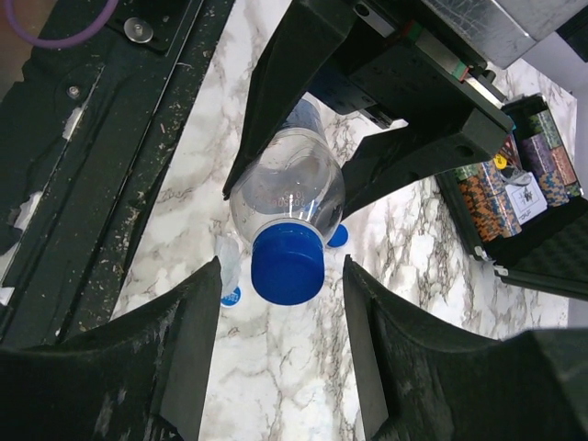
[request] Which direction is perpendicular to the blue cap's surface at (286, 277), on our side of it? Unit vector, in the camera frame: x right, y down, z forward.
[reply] x=0.05, y=0.50, z=-0.86
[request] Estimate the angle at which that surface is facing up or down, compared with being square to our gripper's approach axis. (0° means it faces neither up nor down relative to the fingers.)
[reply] Up by 19°.
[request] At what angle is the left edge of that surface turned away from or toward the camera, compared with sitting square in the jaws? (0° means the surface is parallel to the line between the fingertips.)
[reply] Toward by 3°.
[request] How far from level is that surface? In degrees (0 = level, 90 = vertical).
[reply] 44°.
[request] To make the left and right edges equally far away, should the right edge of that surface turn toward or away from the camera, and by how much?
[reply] Turn it toward the camera by 2°.
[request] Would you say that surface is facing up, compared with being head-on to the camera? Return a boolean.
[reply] False
